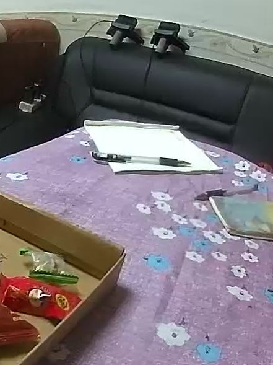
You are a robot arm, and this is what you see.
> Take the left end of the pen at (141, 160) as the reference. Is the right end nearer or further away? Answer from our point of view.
further away
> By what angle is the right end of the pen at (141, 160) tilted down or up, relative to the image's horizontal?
4 deg down
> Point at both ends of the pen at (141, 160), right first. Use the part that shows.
(191, 164) and (91, 157)
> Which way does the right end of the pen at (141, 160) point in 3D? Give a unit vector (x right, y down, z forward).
(0.97, 0.03, 0.24)
